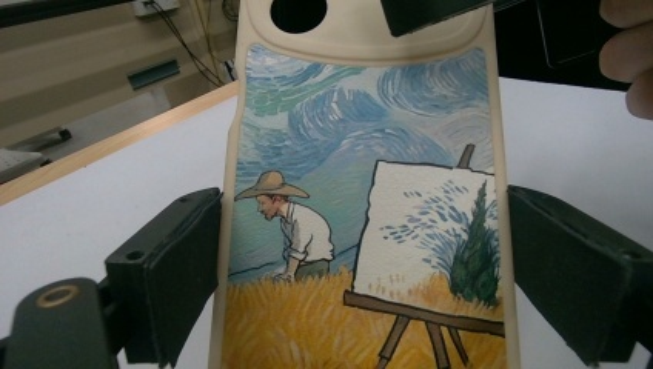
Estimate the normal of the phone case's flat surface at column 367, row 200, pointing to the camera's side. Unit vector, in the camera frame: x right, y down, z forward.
[-0.03, -0.19, -0.98]

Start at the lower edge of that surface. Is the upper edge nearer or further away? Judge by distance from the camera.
further away

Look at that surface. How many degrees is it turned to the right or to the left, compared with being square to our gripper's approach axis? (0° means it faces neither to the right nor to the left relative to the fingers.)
left by 2 degrees

